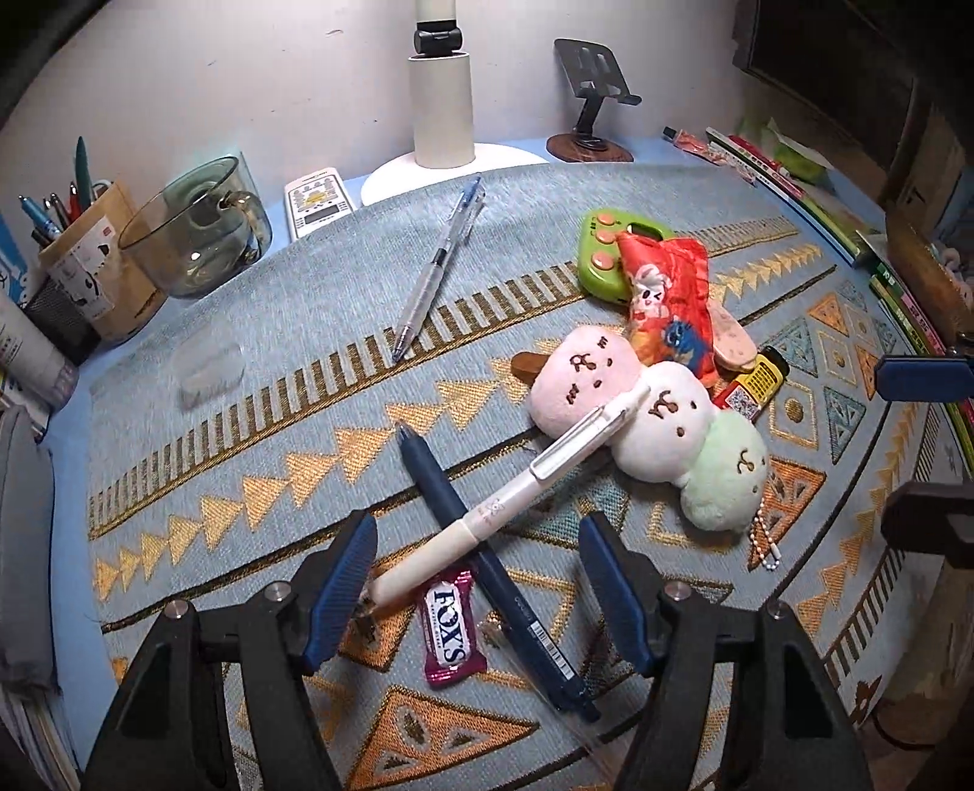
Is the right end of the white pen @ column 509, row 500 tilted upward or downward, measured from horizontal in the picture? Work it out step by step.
Ends: right column 654, row 377; left column 354, row 612
Result: up
